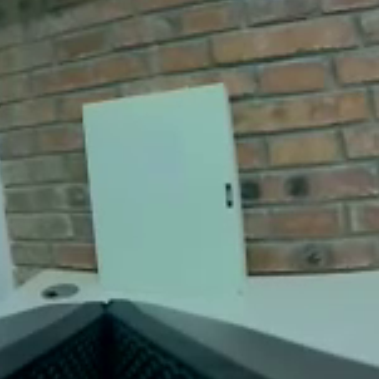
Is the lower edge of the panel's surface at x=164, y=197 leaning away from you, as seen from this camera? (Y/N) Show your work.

Normal (right, down, forward): (-0.21, 0.18, -0.96)
Result: Y

